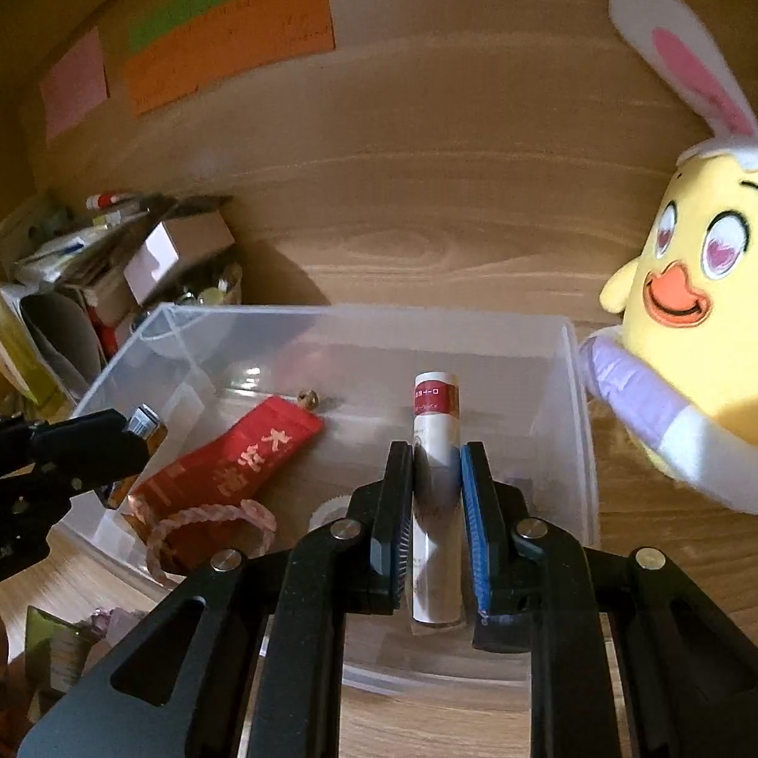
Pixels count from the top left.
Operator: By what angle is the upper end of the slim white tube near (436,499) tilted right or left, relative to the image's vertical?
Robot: Left by 1 degree
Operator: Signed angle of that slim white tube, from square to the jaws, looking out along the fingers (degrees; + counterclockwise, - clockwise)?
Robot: 1
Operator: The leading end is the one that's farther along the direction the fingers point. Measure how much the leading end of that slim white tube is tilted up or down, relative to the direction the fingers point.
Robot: Up by 54 degrees
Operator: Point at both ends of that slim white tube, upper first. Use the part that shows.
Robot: (434,372) and (437,625)
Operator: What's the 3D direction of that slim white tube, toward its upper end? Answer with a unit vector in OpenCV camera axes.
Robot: (0.03, -0.95, 0.32)
